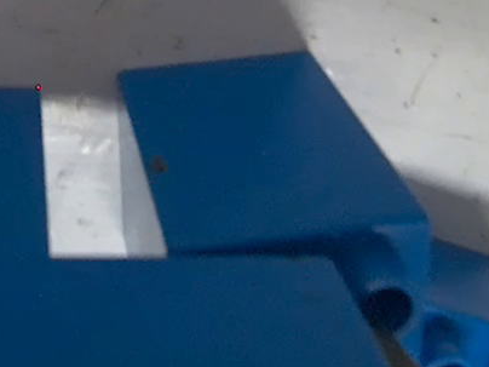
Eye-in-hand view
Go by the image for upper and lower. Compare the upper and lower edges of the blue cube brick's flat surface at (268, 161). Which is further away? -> the upper edge
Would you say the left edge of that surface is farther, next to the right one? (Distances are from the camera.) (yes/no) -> no
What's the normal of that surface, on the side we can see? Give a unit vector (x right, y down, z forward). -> [0.08, -0.77, -0.63]
